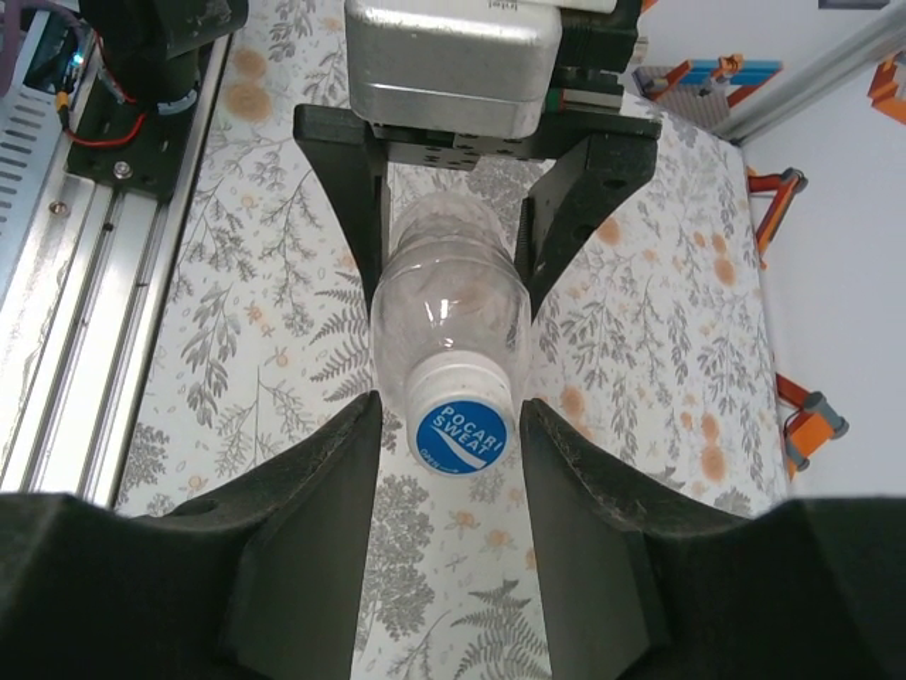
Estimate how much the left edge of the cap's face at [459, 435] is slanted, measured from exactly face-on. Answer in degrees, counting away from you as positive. -1
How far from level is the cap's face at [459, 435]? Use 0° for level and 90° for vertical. 48 degrees
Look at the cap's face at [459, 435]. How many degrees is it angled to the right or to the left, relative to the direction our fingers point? 1 degree to the right
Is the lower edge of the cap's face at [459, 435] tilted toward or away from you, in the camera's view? Away from me
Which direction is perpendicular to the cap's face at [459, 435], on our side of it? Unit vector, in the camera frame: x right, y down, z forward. (0.01, 0.41, -0.91)
